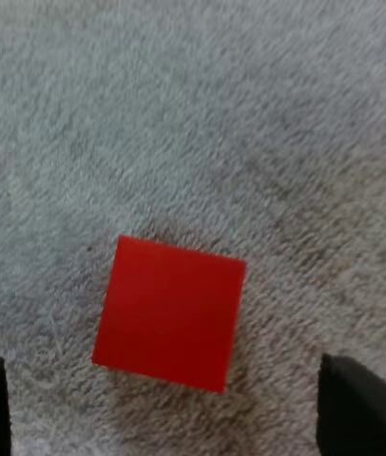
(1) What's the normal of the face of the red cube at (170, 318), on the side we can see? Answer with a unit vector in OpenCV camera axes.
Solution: [0.02, -0.20, -0.98]
